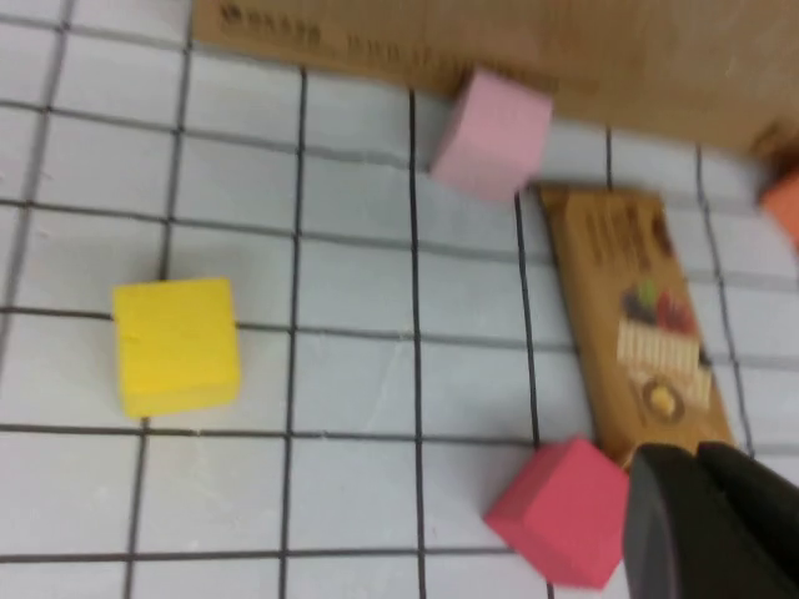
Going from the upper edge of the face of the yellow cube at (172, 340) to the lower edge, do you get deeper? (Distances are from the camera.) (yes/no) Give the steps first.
Normal (right, down, forward): (0.23, -0.36, -0.90)
Result: No
